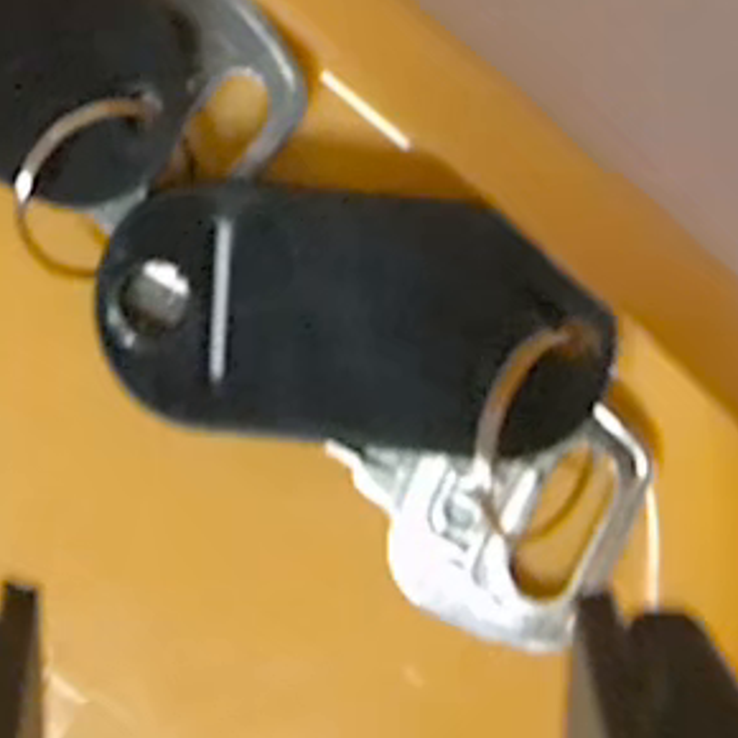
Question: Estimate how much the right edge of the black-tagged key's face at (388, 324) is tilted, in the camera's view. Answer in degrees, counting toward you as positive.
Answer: 0

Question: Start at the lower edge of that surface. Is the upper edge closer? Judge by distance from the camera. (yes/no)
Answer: yes

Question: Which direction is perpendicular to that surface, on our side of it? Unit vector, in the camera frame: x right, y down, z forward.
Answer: [-0.01, 0.28, -0.96]

